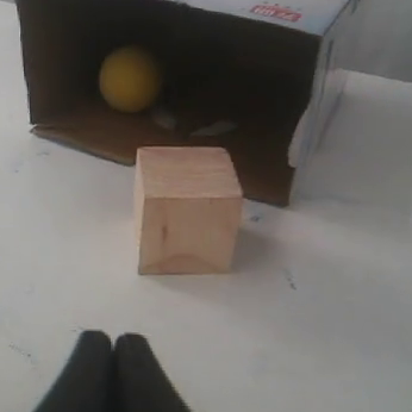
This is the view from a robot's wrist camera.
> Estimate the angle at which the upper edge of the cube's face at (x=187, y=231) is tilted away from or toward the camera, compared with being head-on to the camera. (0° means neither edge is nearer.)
toward by 38°
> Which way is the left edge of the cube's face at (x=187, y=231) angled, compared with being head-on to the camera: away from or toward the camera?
toward
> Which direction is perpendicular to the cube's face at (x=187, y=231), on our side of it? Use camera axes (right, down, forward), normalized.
[0.17, 0.58, -0.80]
